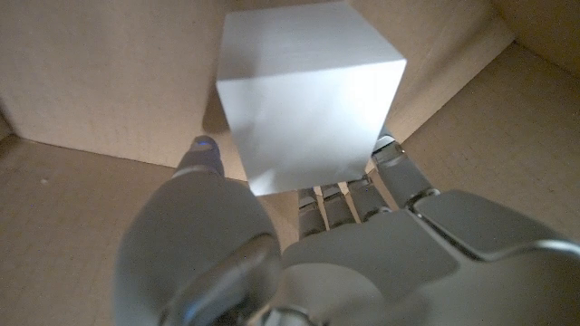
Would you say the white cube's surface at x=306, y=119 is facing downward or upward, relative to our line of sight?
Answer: down
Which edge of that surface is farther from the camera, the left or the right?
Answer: right
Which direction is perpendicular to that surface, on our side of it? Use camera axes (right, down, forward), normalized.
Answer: (0.12, 0.72, -0.69)
